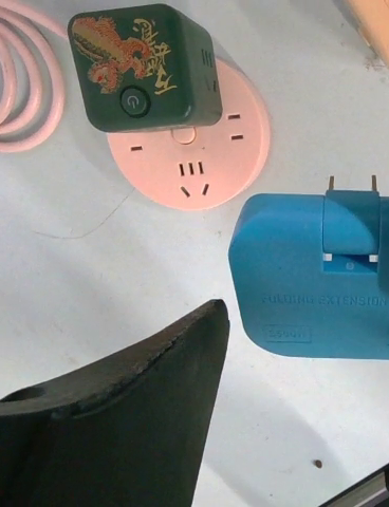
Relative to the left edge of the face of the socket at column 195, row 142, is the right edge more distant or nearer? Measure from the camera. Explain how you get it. Normal (right, down, forward): (-0.31, 0.29, -0.91)
Result: nearer
